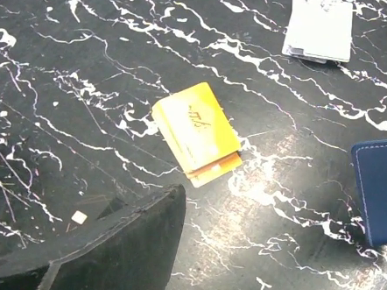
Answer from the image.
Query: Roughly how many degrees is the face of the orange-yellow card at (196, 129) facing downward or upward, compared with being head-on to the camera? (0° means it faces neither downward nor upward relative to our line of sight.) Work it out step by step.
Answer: Normal (right, down, forward): (-0.14, -0.37, -0.92)
Result: up by 24°
